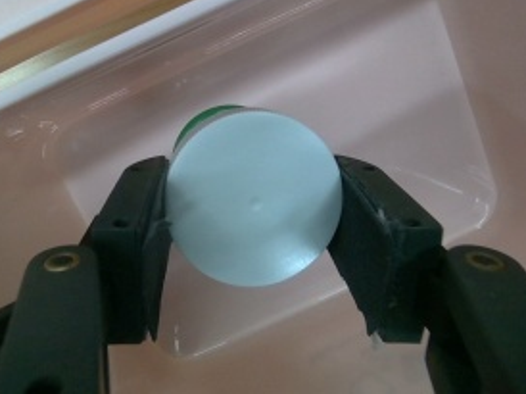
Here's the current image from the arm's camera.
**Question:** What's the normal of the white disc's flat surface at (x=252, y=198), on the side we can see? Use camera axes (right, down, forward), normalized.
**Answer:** (0.17, 0.21, -0.96)

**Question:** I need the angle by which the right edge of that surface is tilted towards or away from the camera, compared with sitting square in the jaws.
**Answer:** Away by 3 deg

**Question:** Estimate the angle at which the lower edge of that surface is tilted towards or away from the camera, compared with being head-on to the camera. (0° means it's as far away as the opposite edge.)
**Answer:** Away by 13 deg

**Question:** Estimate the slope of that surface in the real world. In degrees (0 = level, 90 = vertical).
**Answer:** 5 deg

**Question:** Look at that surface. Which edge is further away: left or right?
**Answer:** Right

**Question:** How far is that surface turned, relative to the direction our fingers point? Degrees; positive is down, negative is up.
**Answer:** -10

